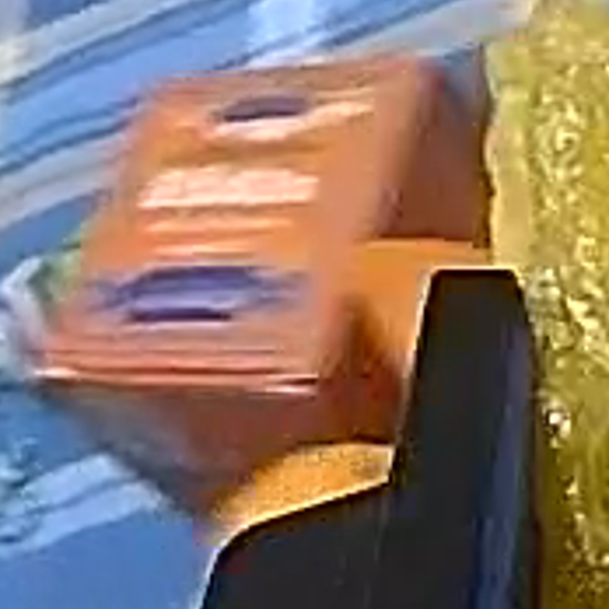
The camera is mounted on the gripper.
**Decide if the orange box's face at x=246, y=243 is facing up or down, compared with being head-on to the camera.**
up

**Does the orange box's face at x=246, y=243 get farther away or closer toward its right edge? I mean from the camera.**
closer

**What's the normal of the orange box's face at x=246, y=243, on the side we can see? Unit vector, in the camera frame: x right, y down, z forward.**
(-0.51, -0.55, -0.67)

